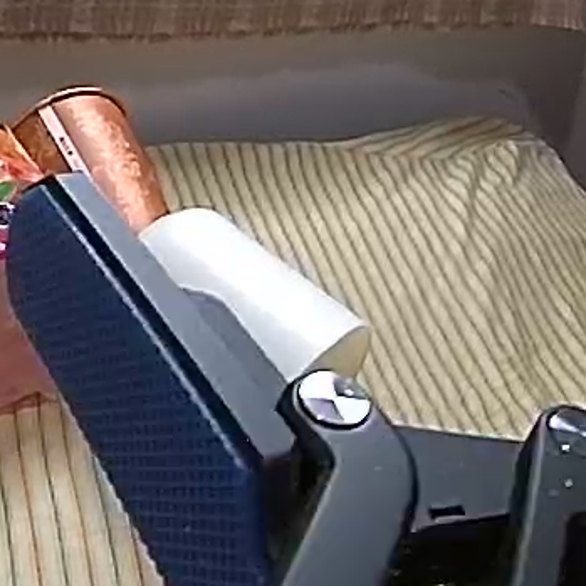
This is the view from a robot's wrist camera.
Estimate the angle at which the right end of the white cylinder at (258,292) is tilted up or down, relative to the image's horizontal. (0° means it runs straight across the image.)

38 deg down.

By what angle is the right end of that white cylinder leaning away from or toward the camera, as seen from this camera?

24 deg toward.

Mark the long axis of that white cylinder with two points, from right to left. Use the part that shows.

(359,369) and (156,214)

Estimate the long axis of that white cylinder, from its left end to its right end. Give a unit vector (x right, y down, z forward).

x=0.75, y=0.55, z=-0.37

